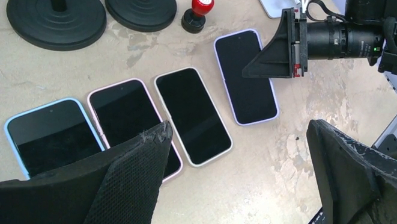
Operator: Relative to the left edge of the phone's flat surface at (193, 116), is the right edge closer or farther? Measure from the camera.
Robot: farther
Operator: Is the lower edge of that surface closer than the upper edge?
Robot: yes
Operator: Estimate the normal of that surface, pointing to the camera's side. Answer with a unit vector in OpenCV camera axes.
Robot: [0.28, -0.30, -0.91]
